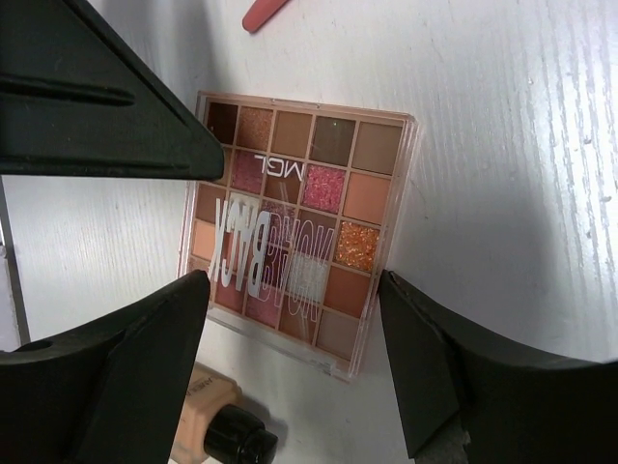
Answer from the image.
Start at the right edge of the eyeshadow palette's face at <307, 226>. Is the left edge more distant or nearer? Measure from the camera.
more distant
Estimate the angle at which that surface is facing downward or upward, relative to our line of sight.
down by 5 deg
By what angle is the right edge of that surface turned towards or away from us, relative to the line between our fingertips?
towards by 26 deg
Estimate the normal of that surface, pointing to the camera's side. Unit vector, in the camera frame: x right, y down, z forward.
(-0.45, 0.10, -0.89)
